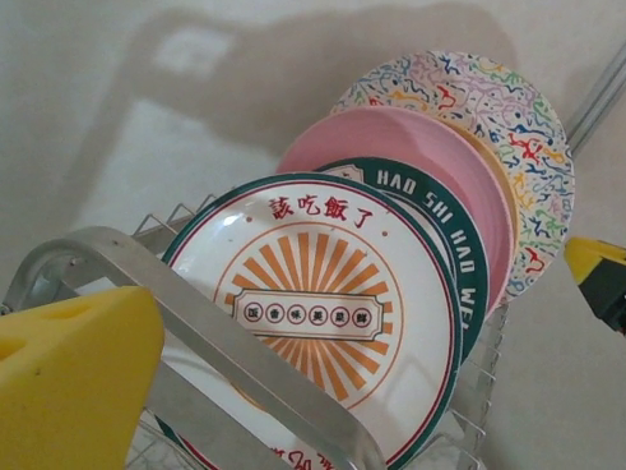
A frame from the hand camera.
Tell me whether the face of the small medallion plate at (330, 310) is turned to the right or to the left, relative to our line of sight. Left
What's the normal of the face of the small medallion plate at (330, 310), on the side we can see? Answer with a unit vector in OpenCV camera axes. [-0.18, -0.01, -0.98]
